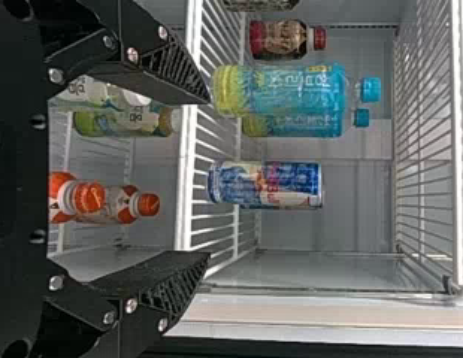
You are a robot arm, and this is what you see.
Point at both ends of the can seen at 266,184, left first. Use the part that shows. 207,181 and 322,187
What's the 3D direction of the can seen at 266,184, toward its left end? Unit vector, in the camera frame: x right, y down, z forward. x=-0.96, y=-0.05, z=0.27
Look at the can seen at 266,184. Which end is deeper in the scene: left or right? left
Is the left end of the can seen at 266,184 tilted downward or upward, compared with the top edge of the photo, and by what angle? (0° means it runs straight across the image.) 3 degrees up
